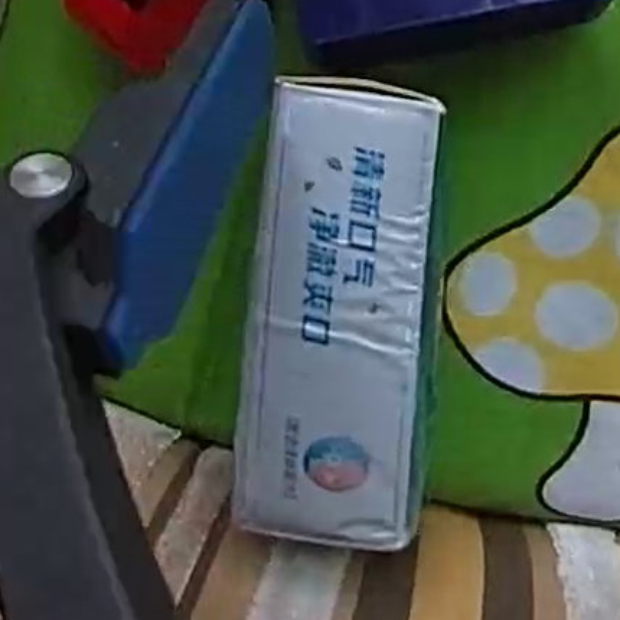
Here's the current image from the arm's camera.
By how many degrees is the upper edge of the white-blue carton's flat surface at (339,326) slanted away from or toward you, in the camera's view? 10° toward
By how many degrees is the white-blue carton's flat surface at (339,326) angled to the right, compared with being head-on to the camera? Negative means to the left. -6
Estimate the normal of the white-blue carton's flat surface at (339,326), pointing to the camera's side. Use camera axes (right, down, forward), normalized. [-0.14, 0.16, -0.98]
